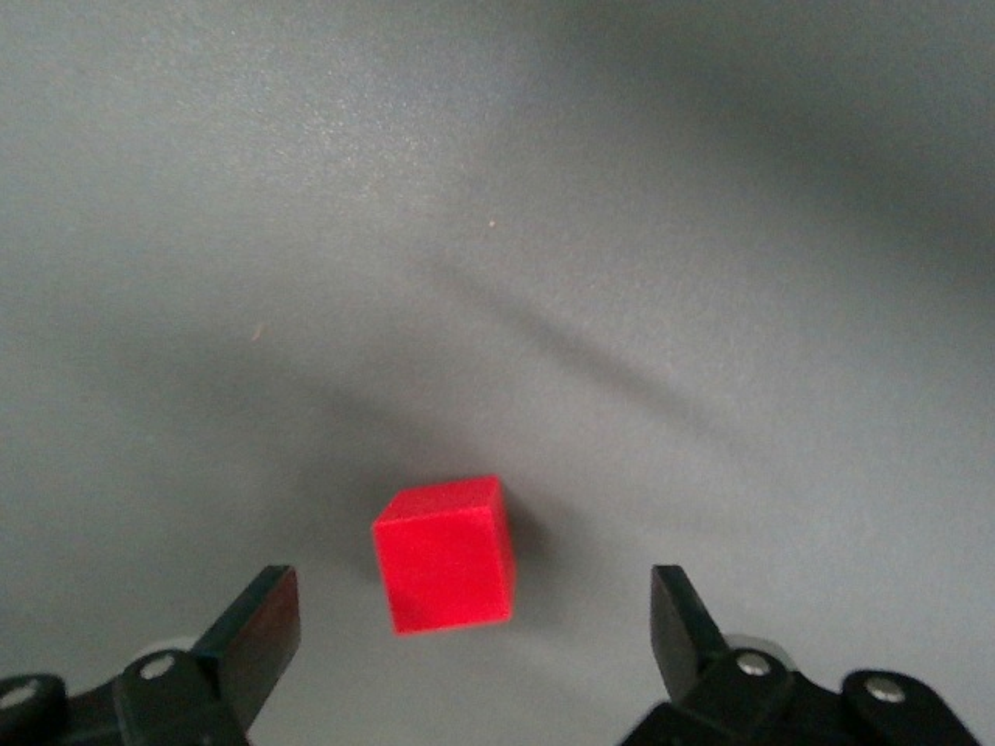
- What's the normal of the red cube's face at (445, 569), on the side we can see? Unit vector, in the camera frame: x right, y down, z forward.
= x=-0.01, y=0.06, z=-1.00
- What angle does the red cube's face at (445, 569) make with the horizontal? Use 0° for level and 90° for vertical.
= 2 degrees
